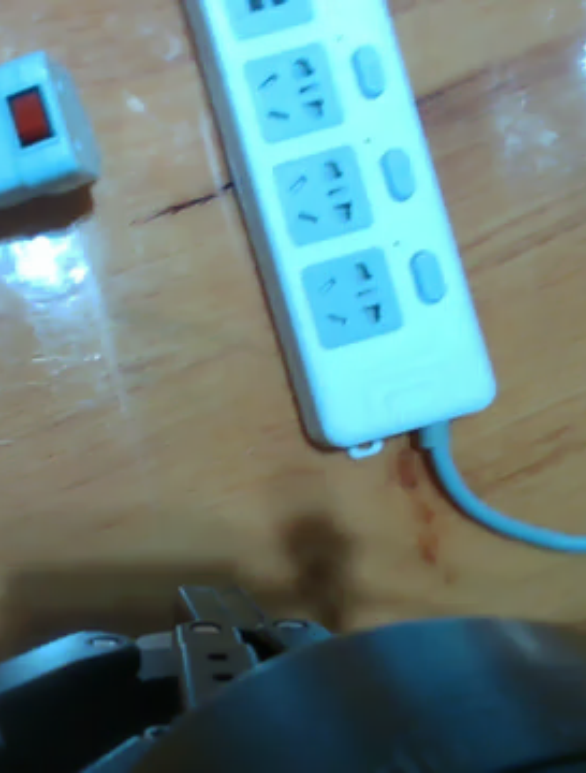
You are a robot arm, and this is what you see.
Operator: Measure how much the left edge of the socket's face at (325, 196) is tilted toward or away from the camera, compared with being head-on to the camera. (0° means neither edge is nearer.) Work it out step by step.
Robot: Normal (right, down, forward): [0.19, 0.00, -0.98]
Result: 12 degrees toward the camera
